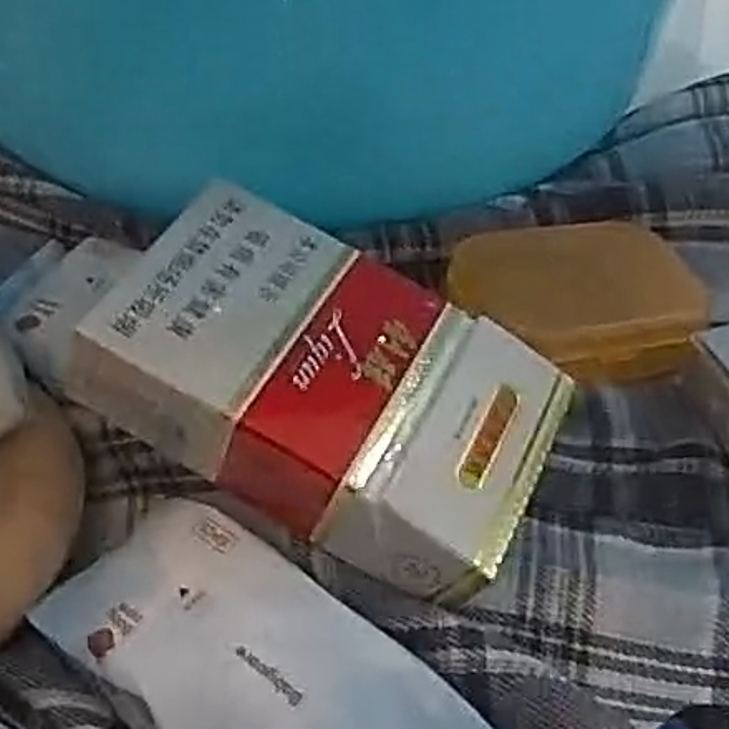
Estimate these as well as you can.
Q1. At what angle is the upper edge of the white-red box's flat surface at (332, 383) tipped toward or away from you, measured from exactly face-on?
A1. 36° away from me.

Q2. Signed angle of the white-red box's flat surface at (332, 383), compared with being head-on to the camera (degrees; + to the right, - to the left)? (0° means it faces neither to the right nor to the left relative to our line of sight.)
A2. 18

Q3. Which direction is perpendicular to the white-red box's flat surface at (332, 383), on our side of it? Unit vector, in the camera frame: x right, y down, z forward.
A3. (0.28, -0.58, -0.76)

